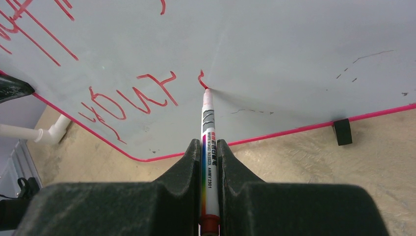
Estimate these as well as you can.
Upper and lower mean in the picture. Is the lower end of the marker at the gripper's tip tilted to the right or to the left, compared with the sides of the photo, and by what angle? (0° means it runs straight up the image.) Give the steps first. Ends: lower (209, 235); upper (207, 88)
Result: 1° right
